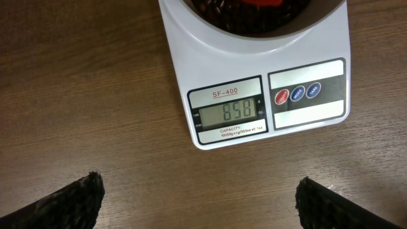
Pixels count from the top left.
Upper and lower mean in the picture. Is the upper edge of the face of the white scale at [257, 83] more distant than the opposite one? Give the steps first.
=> Normal (right, down, forward): x=0.00, y=0.29, z=-0.96
Result: no
